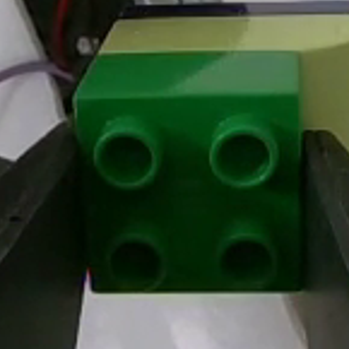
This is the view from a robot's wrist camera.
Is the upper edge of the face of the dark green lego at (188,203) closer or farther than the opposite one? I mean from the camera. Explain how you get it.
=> Normal (right, down, forward): (-0.09, 0.35, -0.93)
Result: closer
